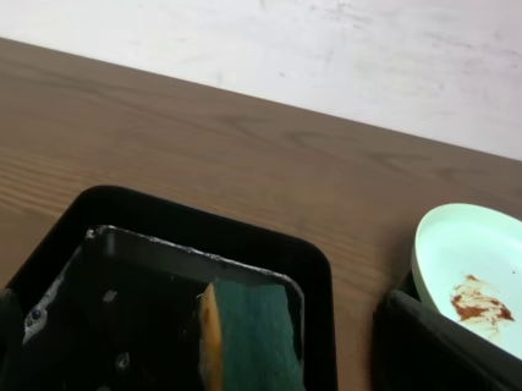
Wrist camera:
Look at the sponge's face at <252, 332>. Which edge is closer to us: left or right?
left
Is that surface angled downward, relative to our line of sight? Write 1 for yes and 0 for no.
0
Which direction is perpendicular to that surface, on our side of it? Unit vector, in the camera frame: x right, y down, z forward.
[0.26, -0.76, -0.59]
